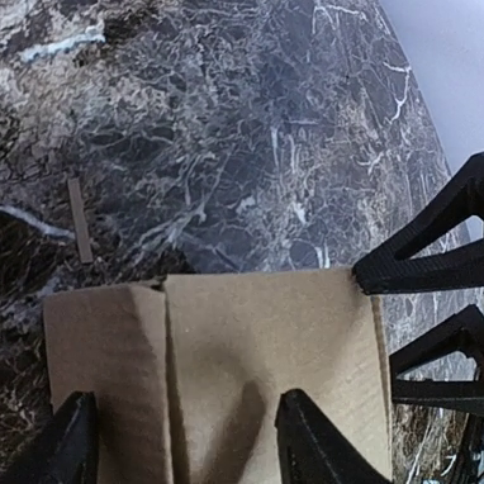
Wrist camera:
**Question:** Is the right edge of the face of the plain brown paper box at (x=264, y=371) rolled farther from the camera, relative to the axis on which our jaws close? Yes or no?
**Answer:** Yes

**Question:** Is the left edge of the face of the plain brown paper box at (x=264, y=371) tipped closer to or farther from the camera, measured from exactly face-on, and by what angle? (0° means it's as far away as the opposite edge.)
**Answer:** Closer by 50°

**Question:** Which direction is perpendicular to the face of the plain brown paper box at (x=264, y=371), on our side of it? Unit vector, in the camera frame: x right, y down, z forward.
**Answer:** [0.73, -0.17, -0.66]

